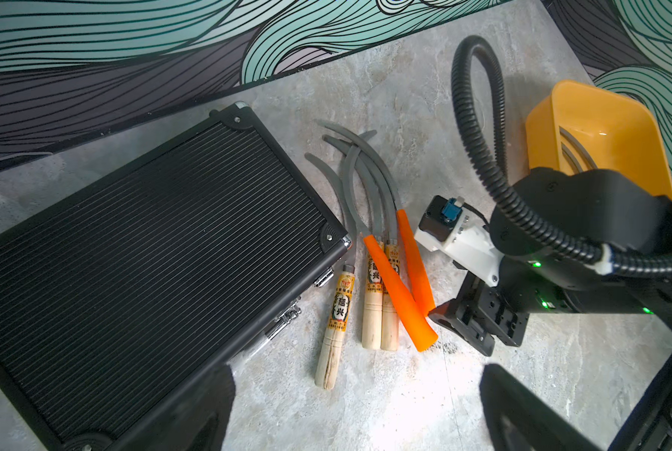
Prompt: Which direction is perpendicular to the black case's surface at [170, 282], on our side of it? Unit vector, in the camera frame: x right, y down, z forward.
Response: x=0.17, y=-0.23, z=-0.96

